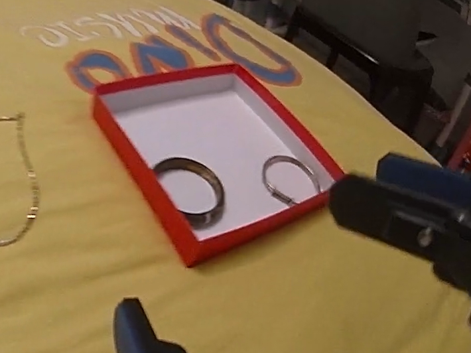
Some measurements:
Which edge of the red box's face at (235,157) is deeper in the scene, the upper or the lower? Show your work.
Normal (right, down, forward): x=0.33, y=-0.68, z=-0.66
Result: Upper.

